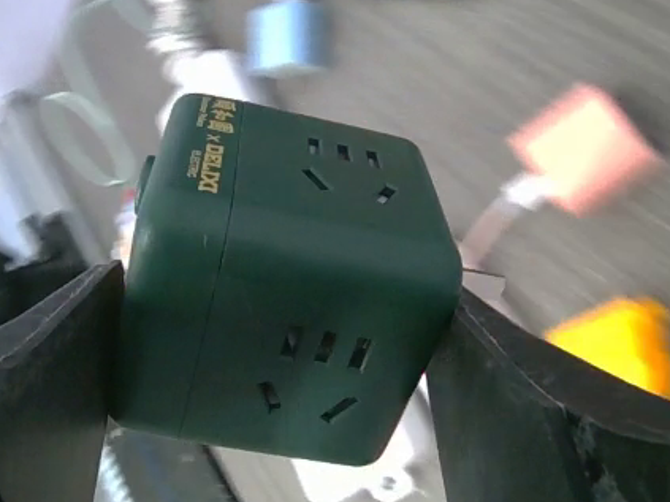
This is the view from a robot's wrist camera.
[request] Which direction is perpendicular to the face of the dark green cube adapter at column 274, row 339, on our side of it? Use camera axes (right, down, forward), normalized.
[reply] (0.08, 0.54, -0.84)
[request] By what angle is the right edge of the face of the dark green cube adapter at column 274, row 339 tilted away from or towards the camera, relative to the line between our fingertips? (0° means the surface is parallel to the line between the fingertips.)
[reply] Away from the camera by 1°
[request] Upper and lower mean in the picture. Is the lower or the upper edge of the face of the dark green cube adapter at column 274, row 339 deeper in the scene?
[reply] The lower edge
